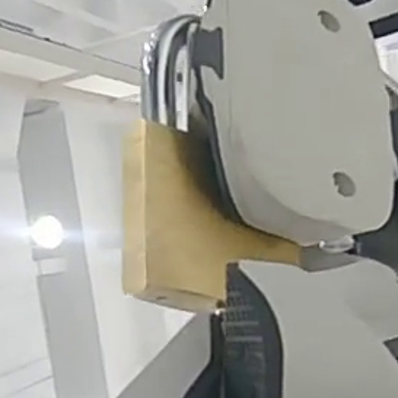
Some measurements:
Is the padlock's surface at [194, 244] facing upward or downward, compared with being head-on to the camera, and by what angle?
23 degrees up
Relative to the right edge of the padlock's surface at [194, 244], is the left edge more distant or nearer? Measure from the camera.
Nearer
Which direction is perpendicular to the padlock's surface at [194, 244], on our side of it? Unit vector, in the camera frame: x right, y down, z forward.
[0.52, -0.39, -0.76]
